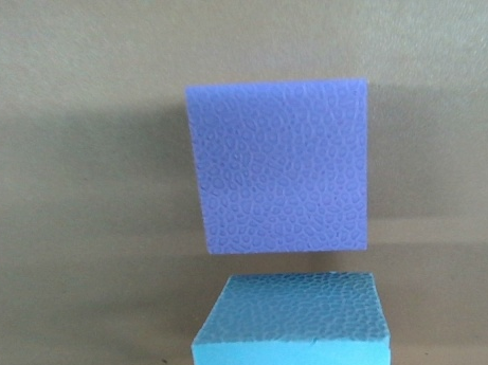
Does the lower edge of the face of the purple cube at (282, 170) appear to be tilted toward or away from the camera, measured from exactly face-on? Away.
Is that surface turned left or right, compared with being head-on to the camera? Left.
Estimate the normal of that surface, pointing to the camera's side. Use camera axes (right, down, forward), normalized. (-0.23, 0.20, -0.95)
